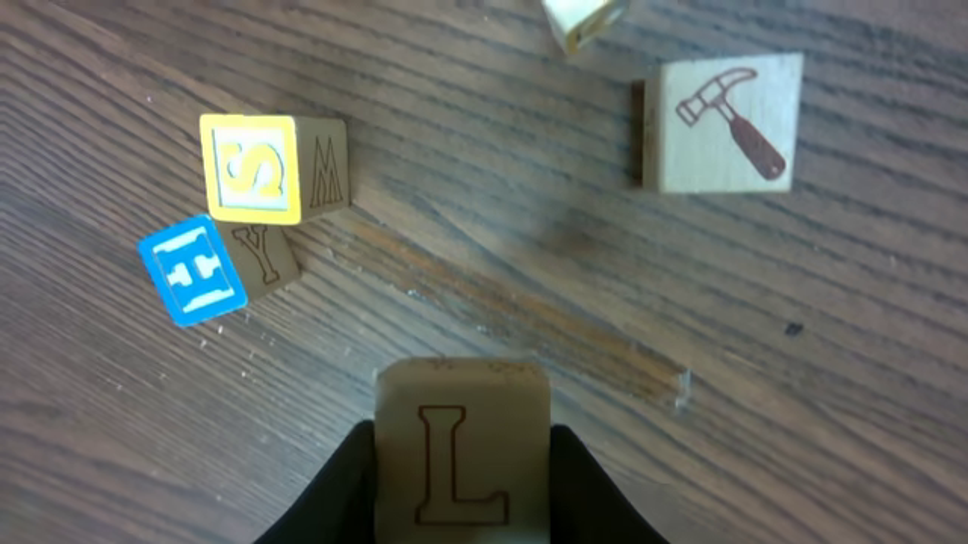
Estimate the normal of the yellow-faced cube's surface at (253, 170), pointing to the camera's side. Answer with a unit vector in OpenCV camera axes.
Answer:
x=-0.19, y=0.24, z=-0.95
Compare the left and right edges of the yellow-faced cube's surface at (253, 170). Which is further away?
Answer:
left
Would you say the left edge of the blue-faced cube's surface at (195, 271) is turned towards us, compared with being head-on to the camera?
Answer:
no
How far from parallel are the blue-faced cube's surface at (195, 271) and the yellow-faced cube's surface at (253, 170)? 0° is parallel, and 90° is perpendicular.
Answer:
1°
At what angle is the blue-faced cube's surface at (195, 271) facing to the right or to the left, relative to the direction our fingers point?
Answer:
left by 11°
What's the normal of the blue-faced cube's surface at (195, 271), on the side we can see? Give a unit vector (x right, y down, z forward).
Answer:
x=-0.18, y=0.25, z=-0.95
